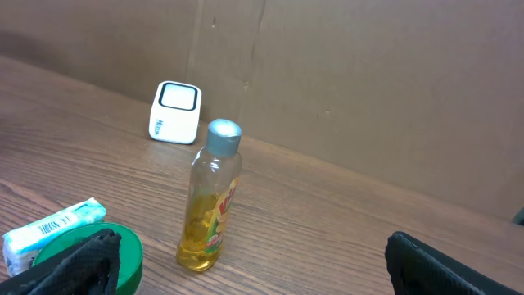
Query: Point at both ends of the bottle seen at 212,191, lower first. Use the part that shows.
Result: 194,270 and 229,120
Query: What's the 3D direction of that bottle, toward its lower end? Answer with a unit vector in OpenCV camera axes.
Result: (-0.26, 0.91, 0.31)
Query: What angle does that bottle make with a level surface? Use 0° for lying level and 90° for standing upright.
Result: 83°
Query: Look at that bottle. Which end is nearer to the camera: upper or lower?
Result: upper
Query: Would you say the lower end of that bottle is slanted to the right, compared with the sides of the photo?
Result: no
